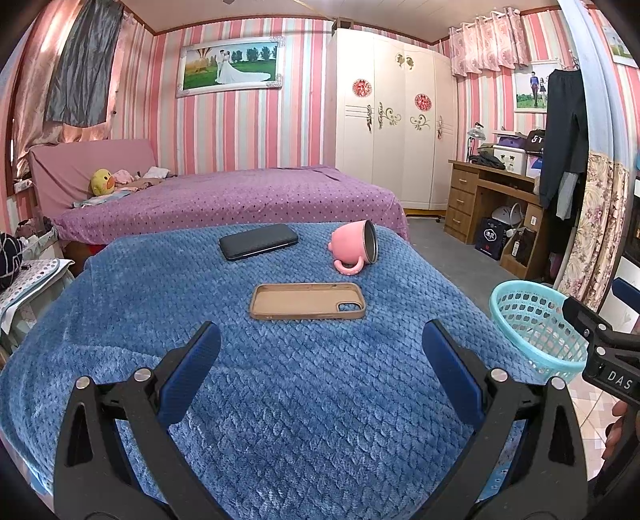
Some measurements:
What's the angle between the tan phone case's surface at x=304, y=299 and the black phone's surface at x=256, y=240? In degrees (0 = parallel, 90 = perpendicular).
11 degrees.
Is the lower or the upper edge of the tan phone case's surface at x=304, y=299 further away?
Upper.
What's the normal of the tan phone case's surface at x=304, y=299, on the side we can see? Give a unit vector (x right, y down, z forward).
x=0.02, y=-0.90, z=-0.44
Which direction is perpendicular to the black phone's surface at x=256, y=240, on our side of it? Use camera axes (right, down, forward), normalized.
x=0.10, y=-0.81, z=-0.58
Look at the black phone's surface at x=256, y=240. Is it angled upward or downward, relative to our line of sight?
Up.
